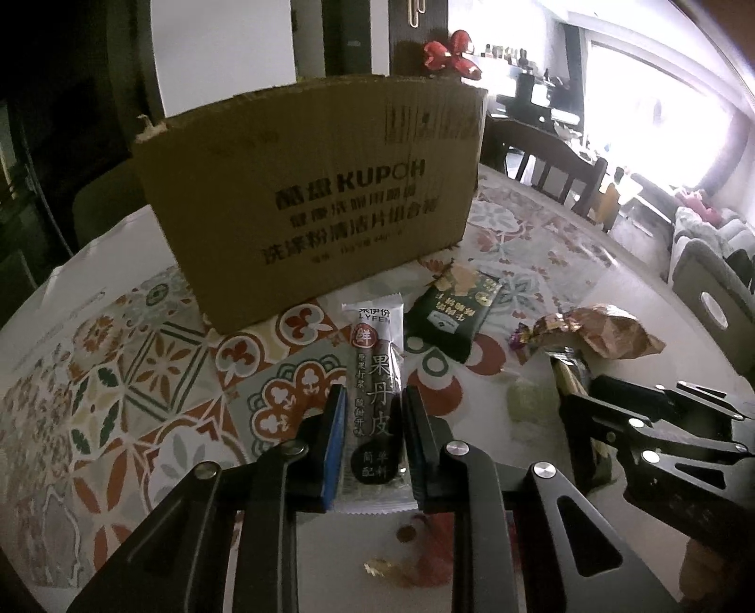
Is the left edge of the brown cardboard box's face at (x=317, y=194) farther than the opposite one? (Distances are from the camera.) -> nope
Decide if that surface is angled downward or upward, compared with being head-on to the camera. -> down
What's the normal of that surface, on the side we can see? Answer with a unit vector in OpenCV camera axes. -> (0.50, 0.65, -0.57)
